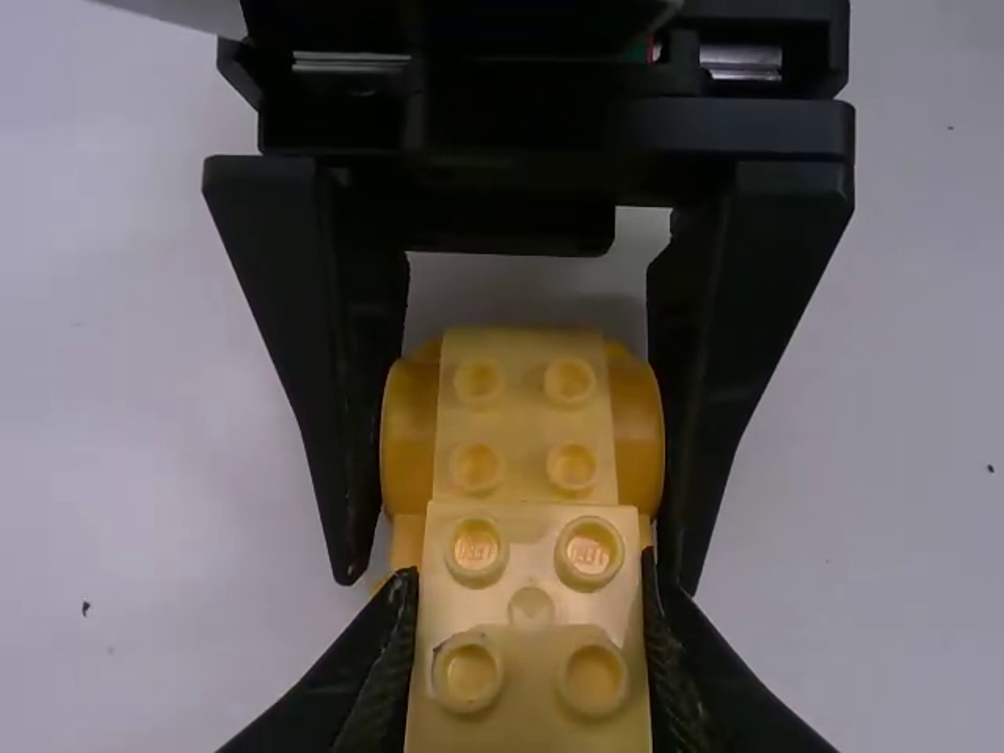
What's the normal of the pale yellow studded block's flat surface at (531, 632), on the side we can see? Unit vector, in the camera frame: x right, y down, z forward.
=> x=-0.04, y=-0.45, z=-0.89
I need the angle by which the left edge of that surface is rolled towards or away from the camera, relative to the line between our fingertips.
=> away by 1 deg
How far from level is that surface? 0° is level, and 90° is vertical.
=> 2 deg
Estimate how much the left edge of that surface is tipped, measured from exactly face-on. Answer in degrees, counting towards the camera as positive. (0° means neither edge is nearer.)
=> 0
